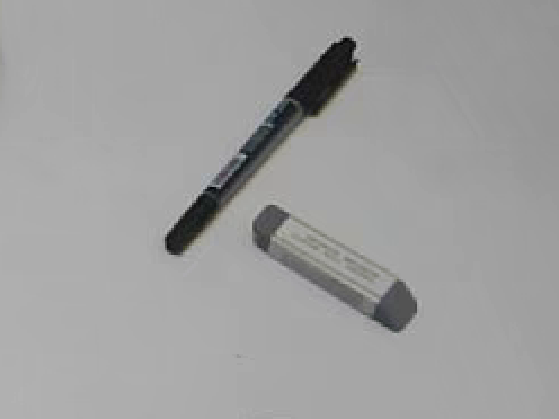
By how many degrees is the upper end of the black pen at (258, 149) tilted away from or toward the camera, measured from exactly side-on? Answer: 39 deg away
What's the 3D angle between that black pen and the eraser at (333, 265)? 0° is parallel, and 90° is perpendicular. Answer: 87 deg
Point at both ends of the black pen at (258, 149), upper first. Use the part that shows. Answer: (355, 43) and (166, 249)
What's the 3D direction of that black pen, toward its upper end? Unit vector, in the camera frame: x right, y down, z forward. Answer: (0.51, -0.61, 0.60)
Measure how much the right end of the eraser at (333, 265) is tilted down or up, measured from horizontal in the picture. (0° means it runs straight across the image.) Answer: 31 deg down
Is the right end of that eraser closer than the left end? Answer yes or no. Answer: yes
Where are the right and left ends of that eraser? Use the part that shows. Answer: (413, 314) and (256, 219)
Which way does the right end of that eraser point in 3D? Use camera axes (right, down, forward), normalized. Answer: (0.82, 0.51, -0.26)
